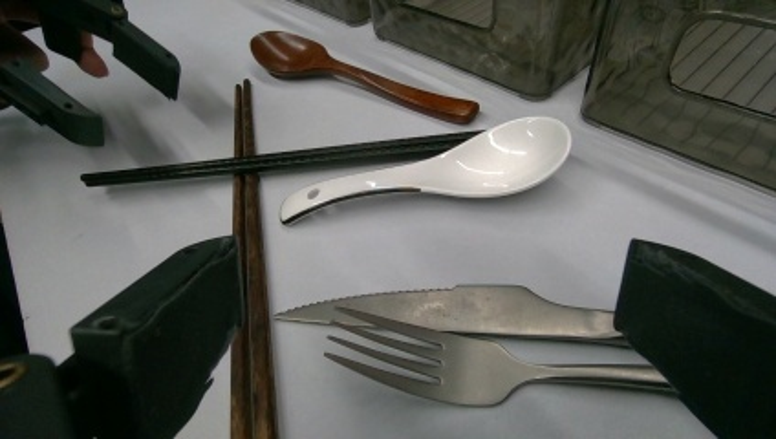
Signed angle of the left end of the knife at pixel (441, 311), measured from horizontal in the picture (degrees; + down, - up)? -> -2
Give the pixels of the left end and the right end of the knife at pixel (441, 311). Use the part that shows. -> (276, 304) and (625, 317)
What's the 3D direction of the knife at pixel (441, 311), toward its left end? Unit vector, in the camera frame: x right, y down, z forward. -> [-0.98, 0.01, 0.21]
